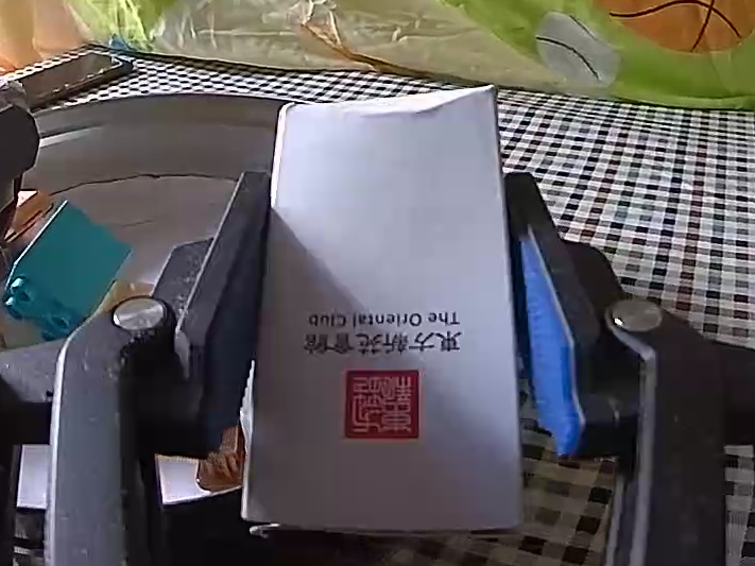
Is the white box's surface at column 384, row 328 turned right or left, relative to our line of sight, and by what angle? Left by 7 degrees.
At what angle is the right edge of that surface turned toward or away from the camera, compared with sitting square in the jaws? Toward by 7 degrees.
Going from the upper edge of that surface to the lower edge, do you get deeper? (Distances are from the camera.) No.
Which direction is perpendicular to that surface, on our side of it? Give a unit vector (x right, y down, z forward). (-0.13, -0.27, -0.95)
